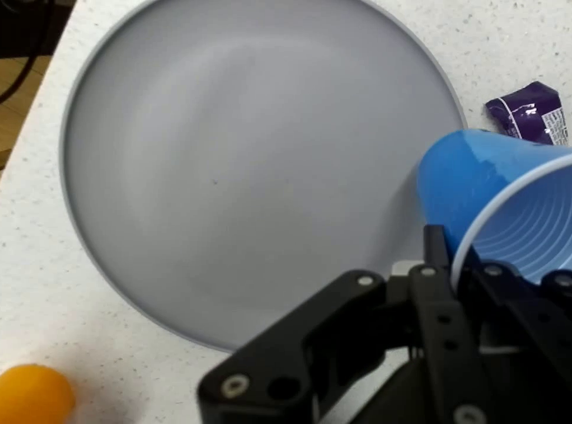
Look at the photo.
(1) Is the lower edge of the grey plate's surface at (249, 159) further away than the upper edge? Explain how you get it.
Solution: Normal (right, down, forward): x=-0.05, y=0.37, z=-0.93
Result: Yes.
